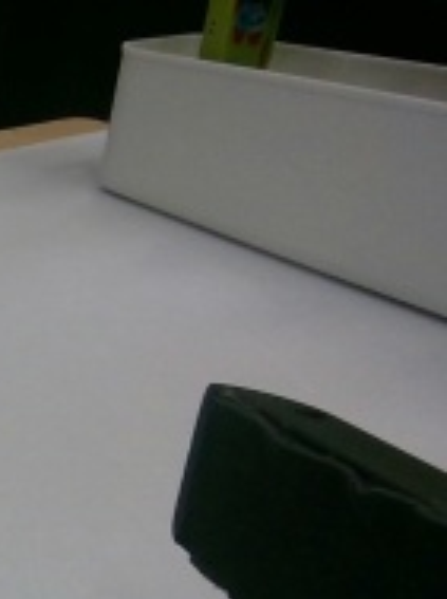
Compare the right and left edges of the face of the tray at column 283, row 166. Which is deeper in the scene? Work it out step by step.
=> Normal (right, down, forward): (-0.54, 0.24, -0.81)
Result: Left
